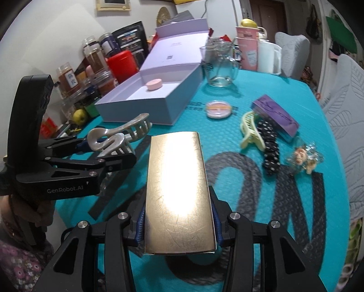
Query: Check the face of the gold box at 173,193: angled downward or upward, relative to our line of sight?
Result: up
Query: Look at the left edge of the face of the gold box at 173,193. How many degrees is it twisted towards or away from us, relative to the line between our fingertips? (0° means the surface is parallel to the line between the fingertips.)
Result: 5 degrees away
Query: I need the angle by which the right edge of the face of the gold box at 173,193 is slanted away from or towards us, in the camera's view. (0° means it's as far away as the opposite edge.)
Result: 7 degrees towards
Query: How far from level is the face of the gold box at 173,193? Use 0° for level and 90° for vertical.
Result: 9 degrees
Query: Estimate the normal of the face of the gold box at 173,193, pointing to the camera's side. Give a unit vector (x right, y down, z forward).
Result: x=-0.07, y=-0.61, z=-0.79
